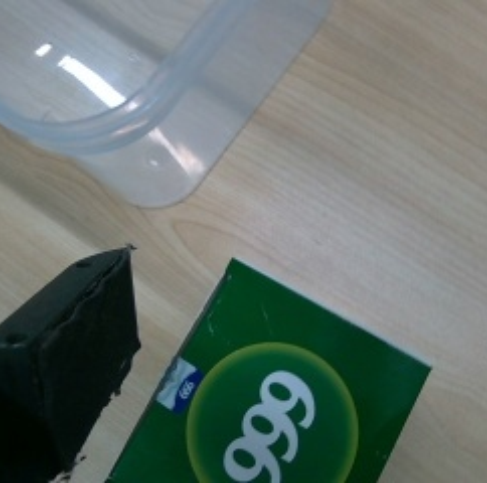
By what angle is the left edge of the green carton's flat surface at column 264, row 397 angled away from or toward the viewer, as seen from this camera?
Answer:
2° away
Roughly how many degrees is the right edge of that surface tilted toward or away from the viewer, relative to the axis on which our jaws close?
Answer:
1° toward
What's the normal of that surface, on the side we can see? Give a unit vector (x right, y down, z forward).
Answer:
(-0.08, -0.16, -0.98)
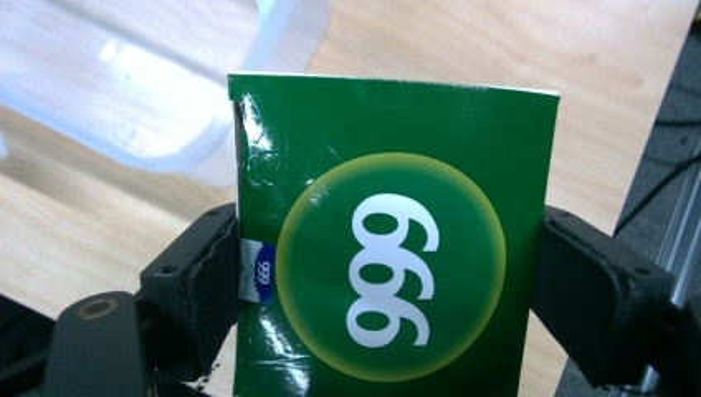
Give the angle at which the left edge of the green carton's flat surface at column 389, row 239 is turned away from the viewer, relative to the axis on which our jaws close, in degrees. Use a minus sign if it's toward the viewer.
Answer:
0
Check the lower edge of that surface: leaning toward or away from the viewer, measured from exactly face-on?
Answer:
away
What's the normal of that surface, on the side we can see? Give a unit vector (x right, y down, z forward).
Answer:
(0.00, 0.13, -0.99)
